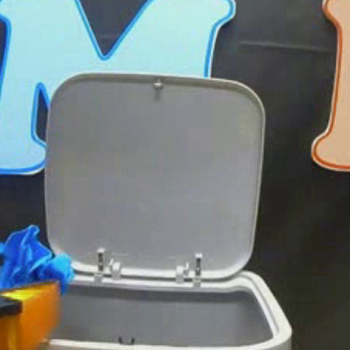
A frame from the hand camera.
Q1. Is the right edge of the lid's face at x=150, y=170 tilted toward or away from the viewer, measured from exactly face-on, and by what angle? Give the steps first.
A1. Normal (right, down, forward): x=-0.02, y=0.22, z=-0.98
Result: 4 degrees toward

